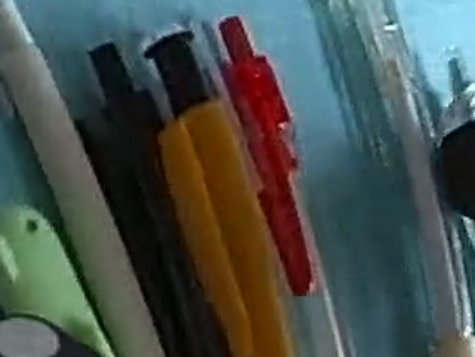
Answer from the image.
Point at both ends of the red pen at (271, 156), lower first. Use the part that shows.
(302, 297) and (231, 16)
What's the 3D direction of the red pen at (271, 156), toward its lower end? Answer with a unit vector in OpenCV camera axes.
x=0.27, y=0.95, z=-0.16
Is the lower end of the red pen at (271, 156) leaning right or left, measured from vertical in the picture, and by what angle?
14 degrees right
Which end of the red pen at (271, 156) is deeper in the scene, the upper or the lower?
the upper end
